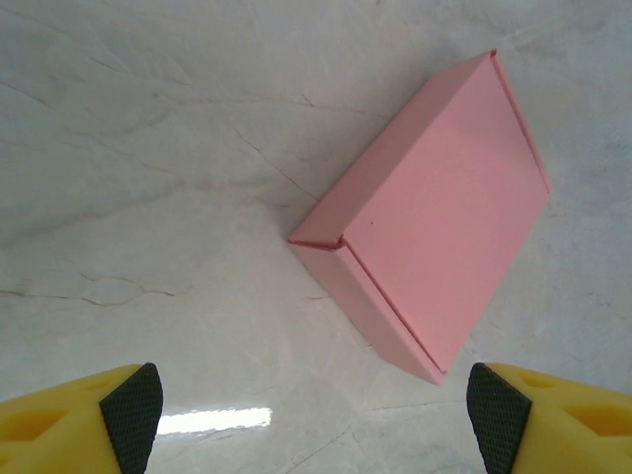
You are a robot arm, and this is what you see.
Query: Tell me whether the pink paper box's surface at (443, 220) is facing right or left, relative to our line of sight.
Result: Right
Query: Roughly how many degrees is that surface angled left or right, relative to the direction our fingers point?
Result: 35° right
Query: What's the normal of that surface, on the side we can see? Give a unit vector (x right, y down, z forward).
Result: [0.56, 0.02, -0.83]
